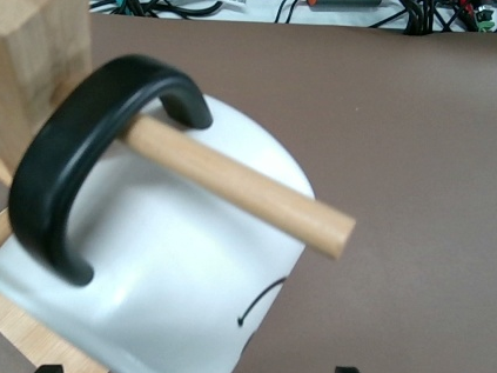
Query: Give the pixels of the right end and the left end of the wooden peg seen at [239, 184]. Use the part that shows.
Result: [348, 242] and [130, 126]
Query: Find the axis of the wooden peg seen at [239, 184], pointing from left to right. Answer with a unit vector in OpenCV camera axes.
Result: (0.86, 0.45, -0.25)
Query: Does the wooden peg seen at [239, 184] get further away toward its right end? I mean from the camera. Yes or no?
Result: no
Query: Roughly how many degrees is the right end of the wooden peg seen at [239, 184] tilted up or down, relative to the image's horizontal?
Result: 28° down
